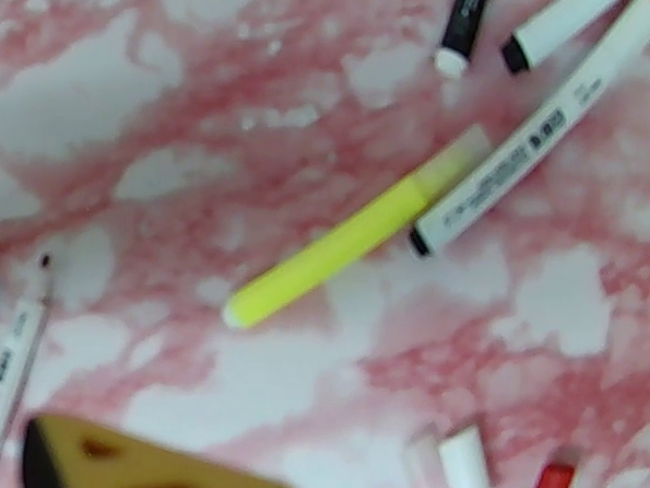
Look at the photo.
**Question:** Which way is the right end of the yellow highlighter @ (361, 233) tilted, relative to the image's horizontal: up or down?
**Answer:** up

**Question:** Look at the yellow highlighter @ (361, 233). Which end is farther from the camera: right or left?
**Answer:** the left end

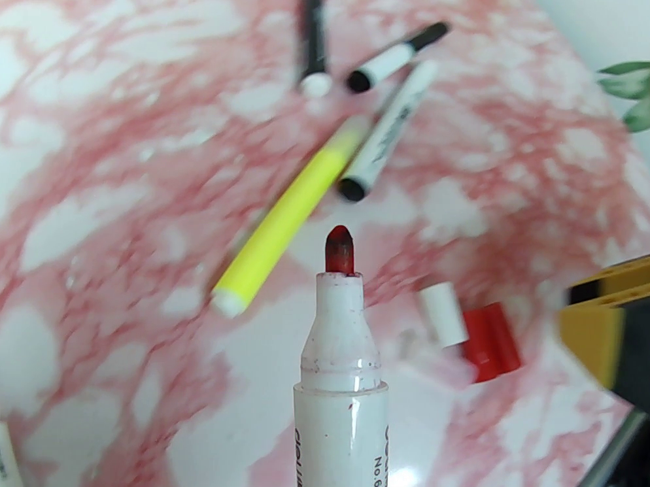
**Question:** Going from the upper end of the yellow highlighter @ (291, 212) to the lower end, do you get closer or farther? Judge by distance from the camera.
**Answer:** closer

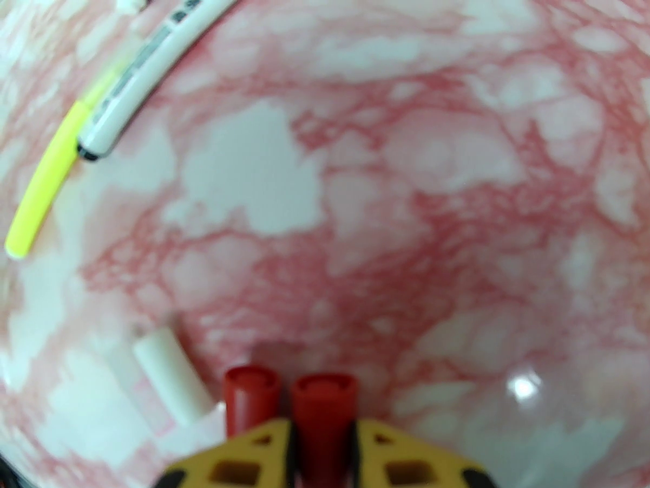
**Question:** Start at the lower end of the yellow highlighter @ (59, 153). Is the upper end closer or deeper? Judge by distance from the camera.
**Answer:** closer

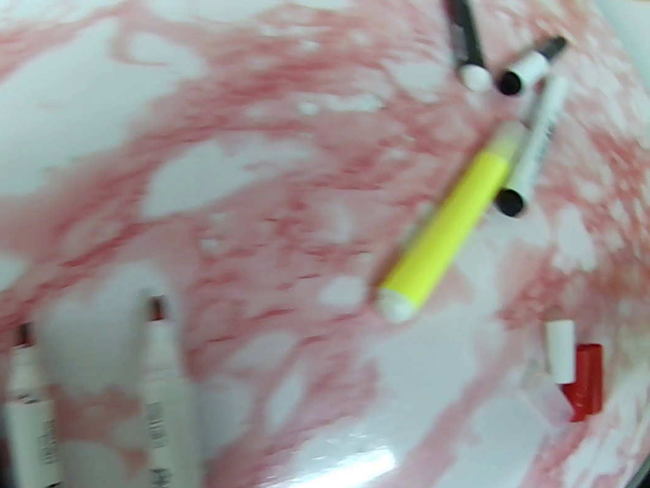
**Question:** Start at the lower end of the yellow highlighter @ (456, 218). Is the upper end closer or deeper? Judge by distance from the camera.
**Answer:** deeper

